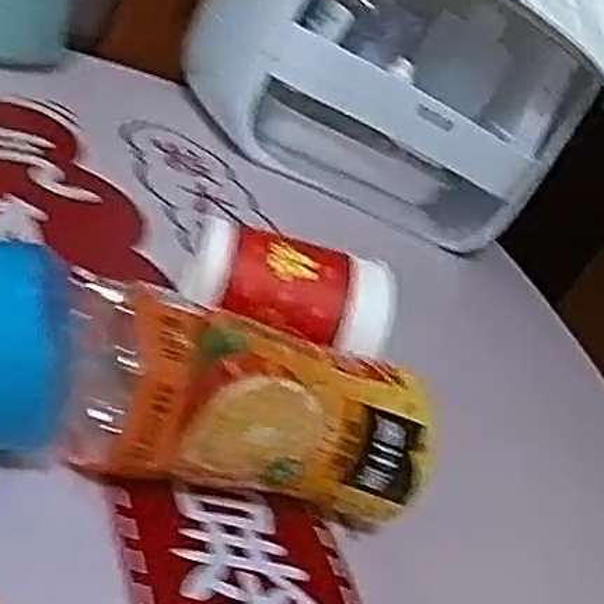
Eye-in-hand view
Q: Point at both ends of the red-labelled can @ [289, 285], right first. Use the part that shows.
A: [392, 322] and [184, 254]
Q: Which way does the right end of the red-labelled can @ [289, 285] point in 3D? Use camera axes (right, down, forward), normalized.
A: (0.95, 0.28, 0.13)
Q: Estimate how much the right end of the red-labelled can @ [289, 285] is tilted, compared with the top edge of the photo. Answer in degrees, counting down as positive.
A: 18
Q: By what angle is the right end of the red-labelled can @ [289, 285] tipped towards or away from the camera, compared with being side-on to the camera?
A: 6° away
